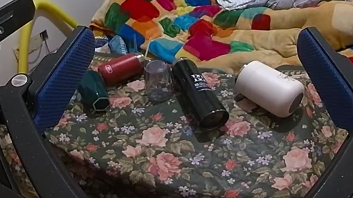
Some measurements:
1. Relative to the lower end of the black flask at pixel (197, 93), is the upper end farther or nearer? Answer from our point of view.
Farther.
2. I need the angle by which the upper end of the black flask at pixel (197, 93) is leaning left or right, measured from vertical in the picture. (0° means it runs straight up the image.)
29 degrees left.
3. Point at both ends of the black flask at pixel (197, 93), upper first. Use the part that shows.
(179, 58) and (217, 128)
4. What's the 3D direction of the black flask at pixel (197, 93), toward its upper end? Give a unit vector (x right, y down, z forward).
(-0.27, -0.70, 0.66)
